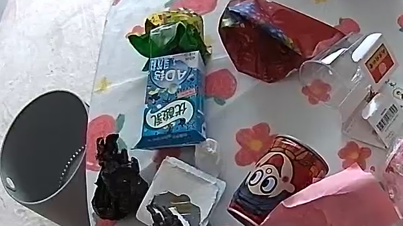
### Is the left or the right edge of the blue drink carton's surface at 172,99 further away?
Left

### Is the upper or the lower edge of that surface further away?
Upper

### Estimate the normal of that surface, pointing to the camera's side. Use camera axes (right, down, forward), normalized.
x=-0.25, y=-0.46, z=-0.86

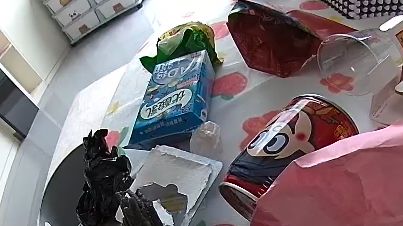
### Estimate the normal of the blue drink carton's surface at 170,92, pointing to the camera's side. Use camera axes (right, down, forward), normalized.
x=-0.36, y=-0.67, z=-0.65

